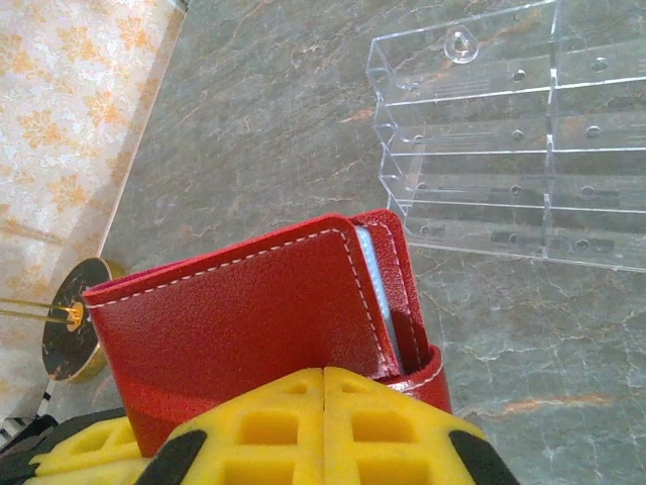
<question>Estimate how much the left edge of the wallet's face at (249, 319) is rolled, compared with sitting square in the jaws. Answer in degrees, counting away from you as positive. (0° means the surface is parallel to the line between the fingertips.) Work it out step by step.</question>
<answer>Normal (right, down, forward): [-0.05, 0.24, -0.97]
Line between the fingertips: [1.00, 0.00, -0.01]
Result: 2</answer>
